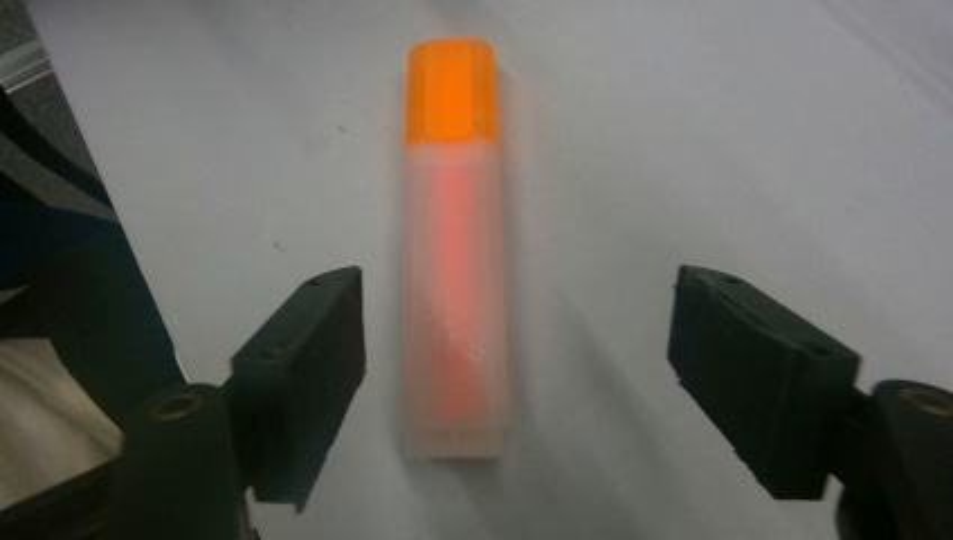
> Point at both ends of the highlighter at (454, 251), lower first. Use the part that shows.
(456, 457) and (453, 39)
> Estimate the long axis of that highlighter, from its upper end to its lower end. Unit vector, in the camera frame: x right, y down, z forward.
(0.02, 0.96, -0.26)
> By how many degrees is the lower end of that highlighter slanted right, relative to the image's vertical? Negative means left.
0
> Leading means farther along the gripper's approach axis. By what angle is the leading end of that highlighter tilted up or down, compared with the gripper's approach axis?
57 deg up
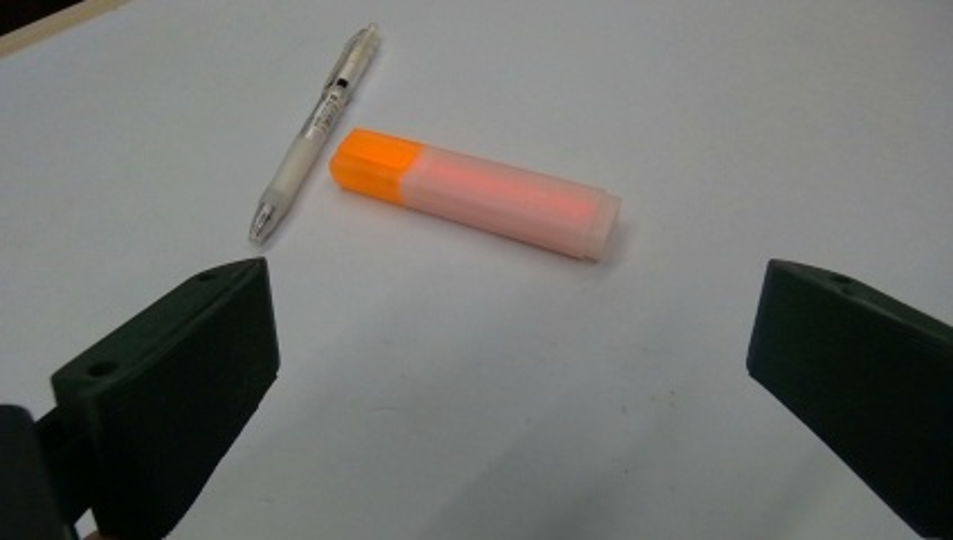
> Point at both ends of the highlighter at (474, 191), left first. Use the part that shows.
(333, 151) and (610, 231)
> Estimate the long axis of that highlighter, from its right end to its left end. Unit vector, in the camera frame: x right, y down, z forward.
(-0.90, -0.31, 0.30)
